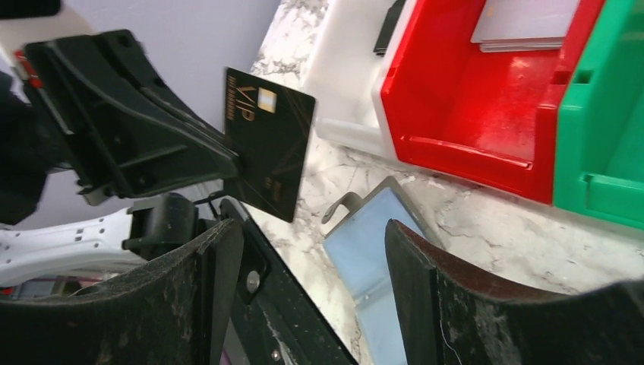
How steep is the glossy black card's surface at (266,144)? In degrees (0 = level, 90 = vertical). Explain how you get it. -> Normal (right, down, forward): x=-0.36, y=0.47, z=-0.80
Up: x=-0.74, y=-0.24, z=-0.63
Result: 48°
